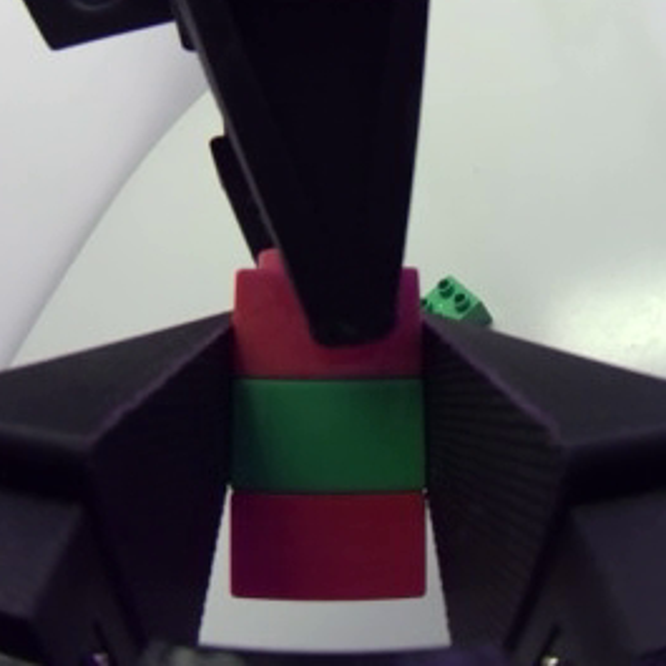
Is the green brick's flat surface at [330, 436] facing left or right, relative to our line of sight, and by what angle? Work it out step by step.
Normal (right, down, forward): x=0.03, y=-0.03, z=-1.00
Result: Right by 2°

